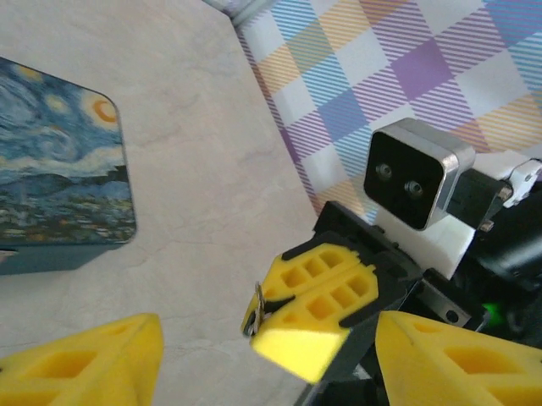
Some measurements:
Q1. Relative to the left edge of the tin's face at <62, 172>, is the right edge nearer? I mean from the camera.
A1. nope

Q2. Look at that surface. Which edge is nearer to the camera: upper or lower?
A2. lower

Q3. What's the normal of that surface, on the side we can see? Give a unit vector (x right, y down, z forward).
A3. (0.79, -0.37, -0.49)

